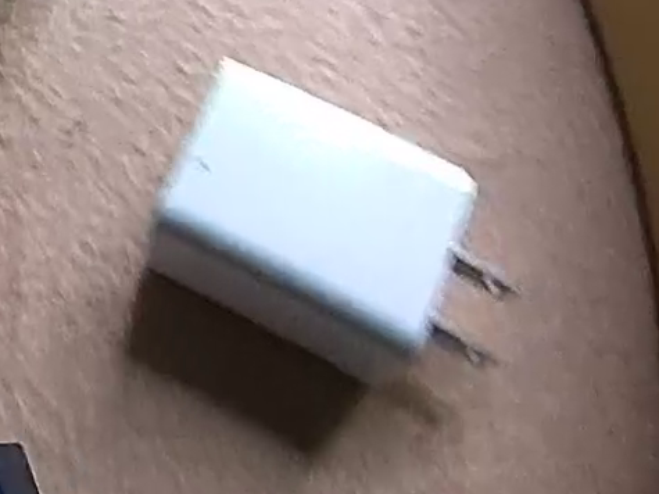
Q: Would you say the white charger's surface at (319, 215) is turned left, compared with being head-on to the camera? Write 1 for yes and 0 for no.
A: 0
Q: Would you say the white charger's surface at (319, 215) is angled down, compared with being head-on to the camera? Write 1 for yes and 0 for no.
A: 0
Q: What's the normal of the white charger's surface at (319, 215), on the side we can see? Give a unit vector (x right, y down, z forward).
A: x=0.25, y=-0.34, z=-0.91
